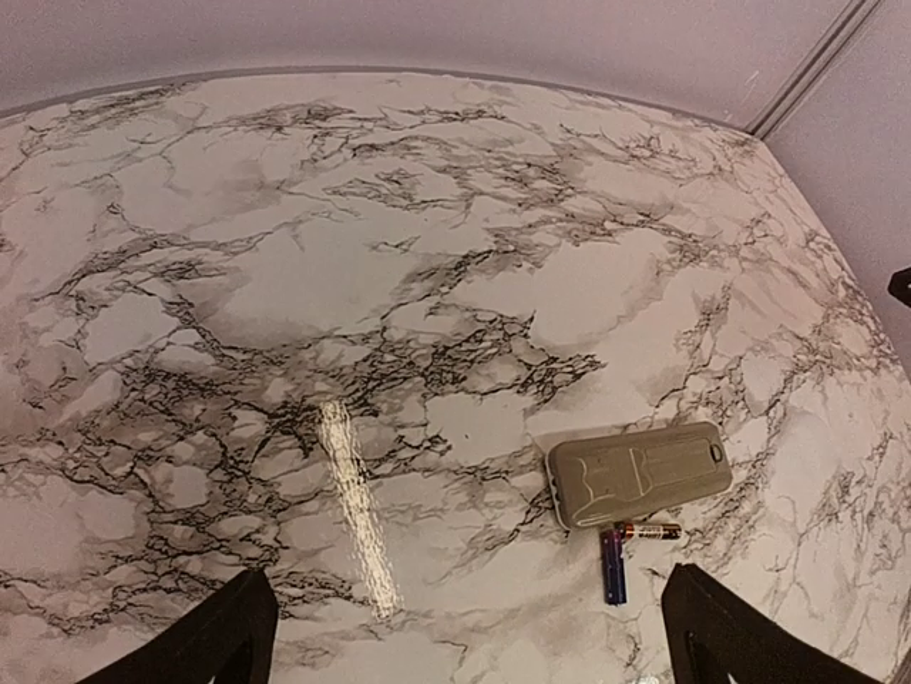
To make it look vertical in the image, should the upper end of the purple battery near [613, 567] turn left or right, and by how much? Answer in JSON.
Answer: {"turn": "right", "degrees": 4}
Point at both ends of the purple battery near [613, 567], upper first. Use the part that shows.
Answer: [610, 529] and [615, 605]
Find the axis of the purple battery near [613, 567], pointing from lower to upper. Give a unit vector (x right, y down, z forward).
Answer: (-0.02, -0.88, 0.47)
